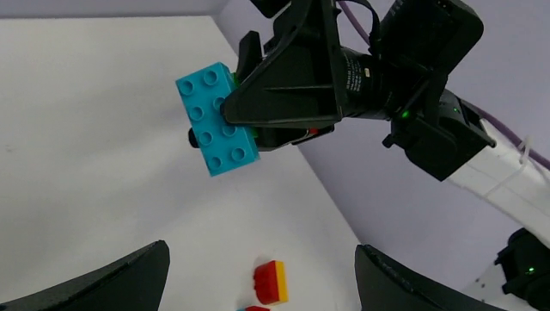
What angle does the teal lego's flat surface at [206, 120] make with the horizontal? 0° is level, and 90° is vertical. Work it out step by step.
Normal (right, down, forward): [-0.15, 0.00, -0.99]
Up: [0.72, -0.46, -0.52]
Result: 66 degrees
